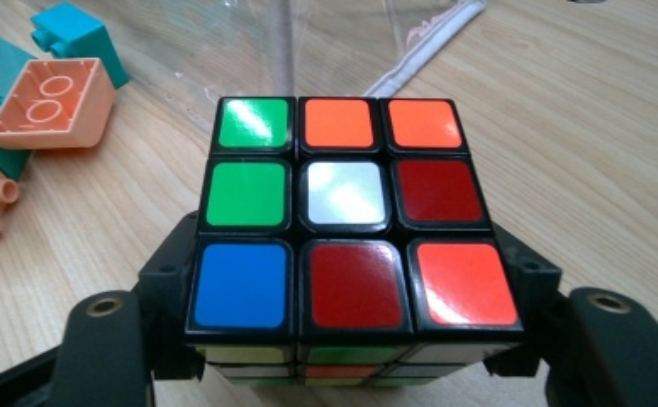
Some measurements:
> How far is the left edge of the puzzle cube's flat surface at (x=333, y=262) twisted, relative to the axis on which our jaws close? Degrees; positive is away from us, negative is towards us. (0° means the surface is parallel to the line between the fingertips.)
2
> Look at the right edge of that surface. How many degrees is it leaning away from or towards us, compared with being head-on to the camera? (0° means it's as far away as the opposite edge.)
3° away
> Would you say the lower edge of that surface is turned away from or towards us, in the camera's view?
towards
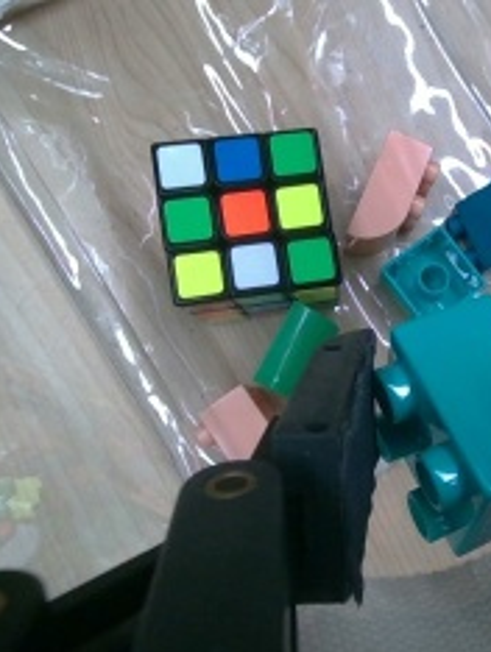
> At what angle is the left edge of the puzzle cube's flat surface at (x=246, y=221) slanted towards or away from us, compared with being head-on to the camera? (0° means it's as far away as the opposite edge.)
7° away
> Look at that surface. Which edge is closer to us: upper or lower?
lower
